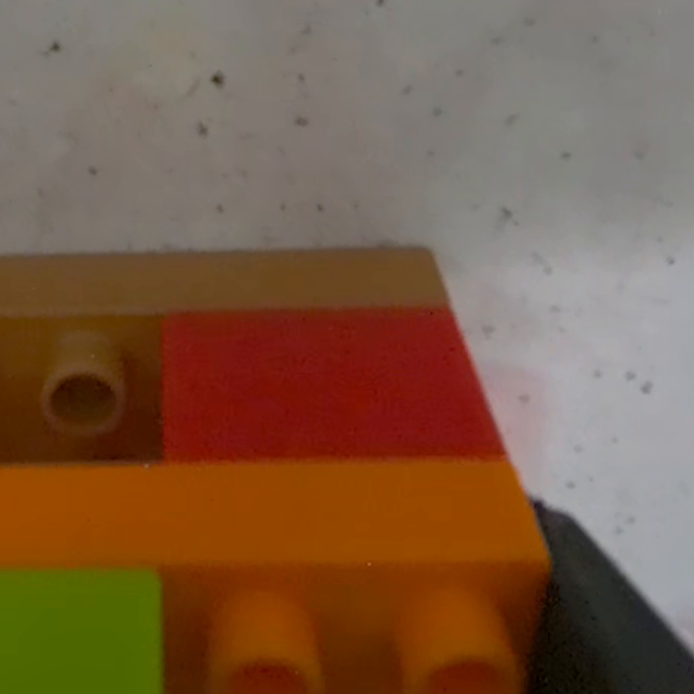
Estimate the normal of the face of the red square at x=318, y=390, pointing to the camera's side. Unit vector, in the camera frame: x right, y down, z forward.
[0.15, -0.65, -0.74]
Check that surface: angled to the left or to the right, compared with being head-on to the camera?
to the right
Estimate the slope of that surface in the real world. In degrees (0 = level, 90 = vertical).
82°
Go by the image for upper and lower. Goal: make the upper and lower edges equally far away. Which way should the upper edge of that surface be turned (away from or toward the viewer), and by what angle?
turn it toward the viewer by 39°
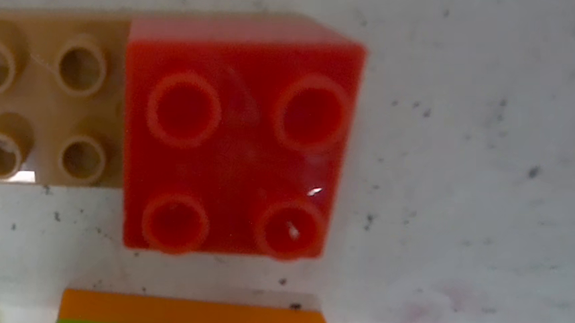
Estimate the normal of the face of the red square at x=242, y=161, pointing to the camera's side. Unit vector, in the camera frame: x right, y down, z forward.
[0.24, 0.34, -0.91]
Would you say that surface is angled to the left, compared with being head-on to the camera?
no
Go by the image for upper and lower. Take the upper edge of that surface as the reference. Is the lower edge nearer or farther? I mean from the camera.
farther
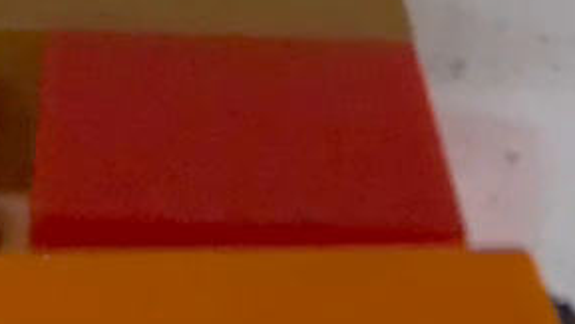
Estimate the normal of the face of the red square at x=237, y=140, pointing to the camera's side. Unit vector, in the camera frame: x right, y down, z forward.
[0.09, -0.70, -0.70]
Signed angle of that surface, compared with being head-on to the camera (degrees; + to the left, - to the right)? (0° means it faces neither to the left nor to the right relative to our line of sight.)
-5
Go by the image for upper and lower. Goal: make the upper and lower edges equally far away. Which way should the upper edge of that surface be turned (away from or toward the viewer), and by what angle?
turn it toward the viewer by 46°
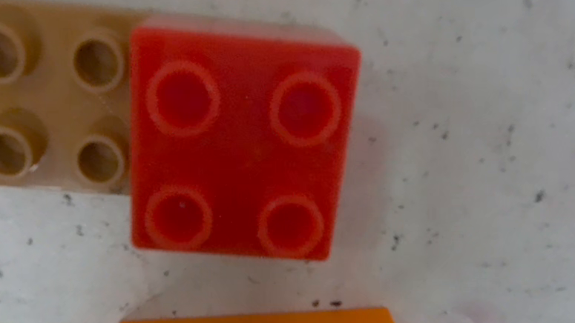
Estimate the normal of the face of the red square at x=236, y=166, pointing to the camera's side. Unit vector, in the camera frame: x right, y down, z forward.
[0.11, 0.27, -0.96]
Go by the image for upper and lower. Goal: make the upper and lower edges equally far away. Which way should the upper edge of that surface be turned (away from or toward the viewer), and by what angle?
turn it away from the viewer by 16°
